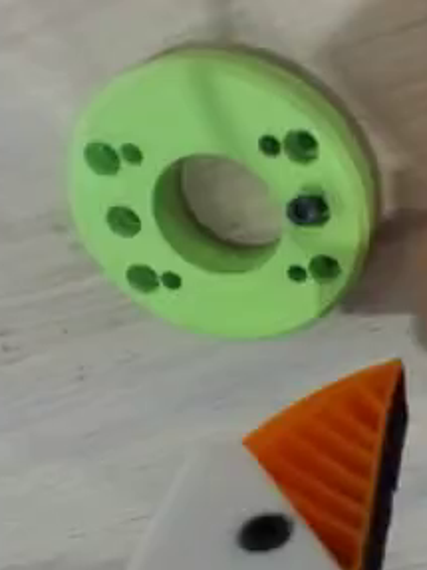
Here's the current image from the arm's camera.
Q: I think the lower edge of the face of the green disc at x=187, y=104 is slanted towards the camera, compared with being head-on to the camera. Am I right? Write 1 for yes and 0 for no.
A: 0
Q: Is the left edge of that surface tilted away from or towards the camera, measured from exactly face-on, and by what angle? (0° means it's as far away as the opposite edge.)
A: Away from the camera by 21°
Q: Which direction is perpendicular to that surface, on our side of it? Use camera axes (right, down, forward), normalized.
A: [-0.31, 0.44, -0.84]
